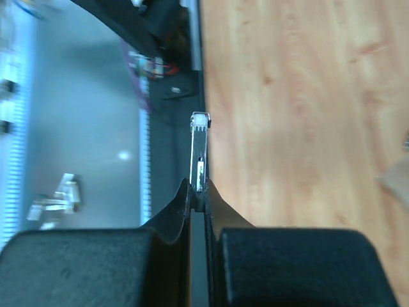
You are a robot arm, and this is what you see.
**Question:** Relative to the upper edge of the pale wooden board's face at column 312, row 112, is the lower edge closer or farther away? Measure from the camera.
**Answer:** Closer

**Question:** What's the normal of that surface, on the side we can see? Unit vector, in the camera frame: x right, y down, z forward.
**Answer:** [-0.30, -0.17, -0.94]

